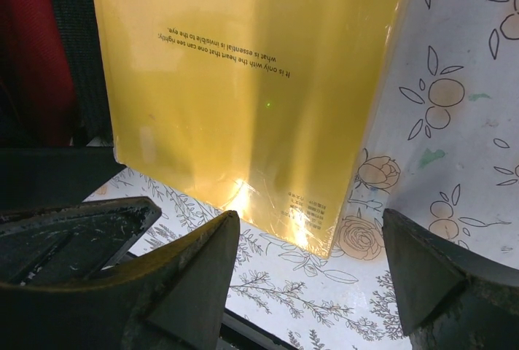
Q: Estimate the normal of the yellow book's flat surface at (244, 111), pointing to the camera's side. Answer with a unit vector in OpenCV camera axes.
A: (-0.53, 0.40, -0.75)
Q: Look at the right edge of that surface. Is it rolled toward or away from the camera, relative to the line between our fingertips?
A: toward the camera
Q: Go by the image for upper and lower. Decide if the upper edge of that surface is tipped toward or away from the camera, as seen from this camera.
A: toward the camera
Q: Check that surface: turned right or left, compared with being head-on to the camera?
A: left
